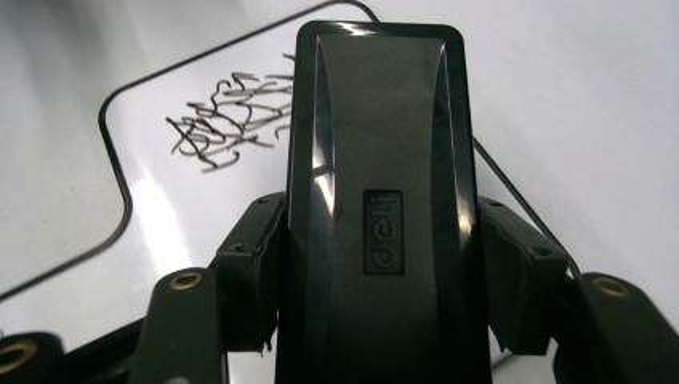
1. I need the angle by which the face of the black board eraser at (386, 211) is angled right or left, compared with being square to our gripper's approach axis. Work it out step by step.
Normal (right, down, forward): (-0.03, -0.22, -0.97)
Fingers: (-0.01, -0.31, 0.95)
Result: Left by 2°
